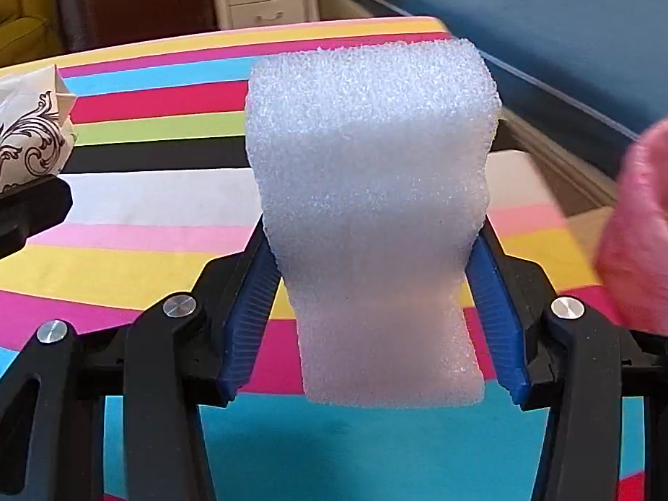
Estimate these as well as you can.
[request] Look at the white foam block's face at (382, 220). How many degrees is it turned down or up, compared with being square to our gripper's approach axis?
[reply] 6 degrees down
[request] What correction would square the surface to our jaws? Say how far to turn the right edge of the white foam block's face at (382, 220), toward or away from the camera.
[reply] turn it 1 degree away from the camera
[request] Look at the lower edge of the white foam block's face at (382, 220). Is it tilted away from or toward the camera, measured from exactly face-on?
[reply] away from the camera
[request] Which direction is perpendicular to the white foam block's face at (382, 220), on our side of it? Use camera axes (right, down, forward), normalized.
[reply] [-0.09, 0.62, -0.78]
